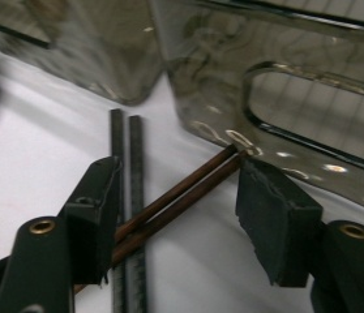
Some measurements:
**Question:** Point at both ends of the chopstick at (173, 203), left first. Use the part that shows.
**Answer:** (105, 255) and (239, 152)

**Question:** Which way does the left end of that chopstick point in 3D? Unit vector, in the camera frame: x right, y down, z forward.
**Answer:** x=-0.78, y=0.60, z=-0.18

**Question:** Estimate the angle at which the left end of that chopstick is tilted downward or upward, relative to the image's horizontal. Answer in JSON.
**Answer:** {"direction": "down", "degrees": 38}

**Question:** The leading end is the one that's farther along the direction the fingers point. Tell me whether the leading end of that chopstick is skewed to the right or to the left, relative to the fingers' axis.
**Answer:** Right

